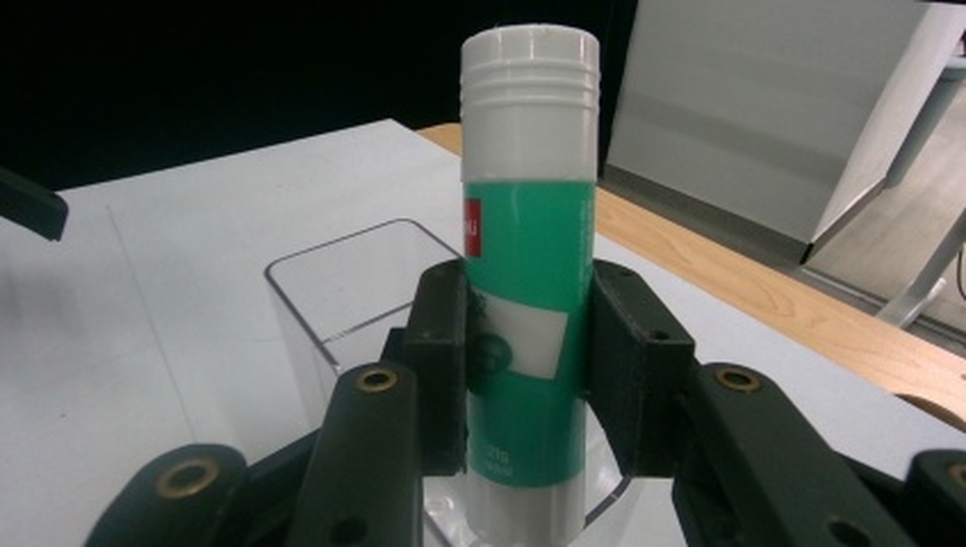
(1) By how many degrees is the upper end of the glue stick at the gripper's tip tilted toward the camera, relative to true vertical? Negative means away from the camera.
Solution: -29
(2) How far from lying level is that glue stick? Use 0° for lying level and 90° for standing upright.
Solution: 61°
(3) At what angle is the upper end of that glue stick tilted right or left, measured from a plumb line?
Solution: 5° left
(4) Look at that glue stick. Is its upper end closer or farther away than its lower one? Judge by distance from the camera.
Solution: Closer
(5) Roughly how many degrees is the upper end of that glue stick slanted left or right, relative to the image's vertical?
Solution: 2° right
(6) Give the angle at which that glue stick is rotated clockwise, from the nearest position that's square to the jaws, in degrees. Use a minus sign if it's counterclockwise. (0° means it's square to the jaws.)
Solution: 1
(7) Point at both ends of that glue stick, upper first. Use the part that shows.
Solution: (537, 25) and (522, 545)
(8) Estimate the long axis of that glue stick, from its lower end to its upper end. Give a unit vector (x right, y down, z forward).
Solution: (0.02, -0.99, -0.12)
